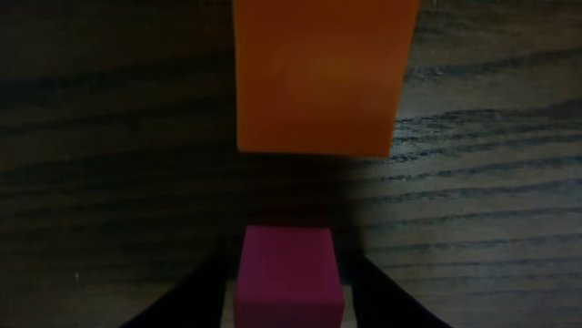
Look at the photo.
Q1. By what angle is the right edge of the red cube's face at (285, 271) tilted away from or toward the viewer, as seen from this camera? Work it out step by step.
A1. Normal (right, down, forward): x=0.05, y=-0.90, z=-0.44
Result: 3 degrees away

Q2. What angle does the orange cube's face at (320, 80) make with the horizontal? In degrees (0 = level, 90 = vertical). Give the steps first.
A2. Normal (right, down, forward): x=0.01, y=0.42, z=-0.91
Up: x=0.01, y=0.43, z=-0.90
Result: 1 degree

